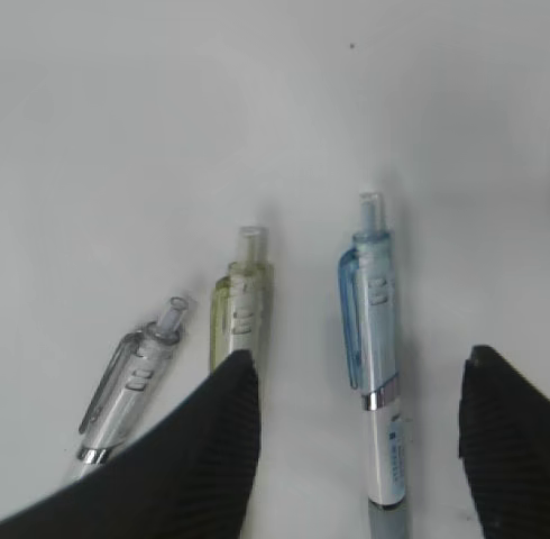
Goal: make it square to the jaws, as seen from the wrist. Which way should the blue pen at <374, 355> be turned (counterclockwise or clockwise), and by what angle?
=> turn it 5 degrees CW
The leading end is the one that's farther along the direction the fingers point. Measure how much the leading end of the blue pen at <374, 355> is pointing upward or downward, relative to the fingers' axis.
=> 75 degrees up
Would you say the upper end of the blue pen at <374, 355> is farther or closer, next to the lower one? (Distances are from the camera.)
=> closer
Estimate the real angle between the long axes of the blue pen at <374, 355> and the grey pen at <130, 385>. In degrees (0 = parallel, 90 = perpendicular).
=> 36 degrees
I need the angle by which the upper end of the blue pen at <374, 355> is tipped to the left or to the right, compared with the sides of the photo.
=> 5 degrees left
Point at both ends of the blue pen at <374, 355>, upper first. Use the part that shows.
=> <361, 194> and <389, 538>
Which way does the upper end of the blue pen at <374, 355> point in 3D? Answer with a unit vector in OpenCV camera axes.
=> x=-0.11, y=-0.98, z=-0.19
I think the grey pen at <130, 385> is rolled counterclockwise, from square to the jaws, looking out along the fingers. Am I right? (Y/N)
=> N
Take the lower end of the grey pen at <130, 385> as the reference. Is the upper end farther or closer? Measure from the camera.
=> closer
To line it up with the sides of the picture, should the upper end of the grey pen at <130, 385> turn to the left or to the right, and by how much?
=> turn it 30 degrees left
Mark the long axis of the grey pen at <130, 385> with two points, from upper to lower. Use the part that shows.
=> <180, 297> and <73, 485>
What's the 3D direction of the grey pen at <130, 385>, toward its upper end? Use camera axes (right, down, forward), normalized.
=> x=0.48, y=-0.82, z=-0.31
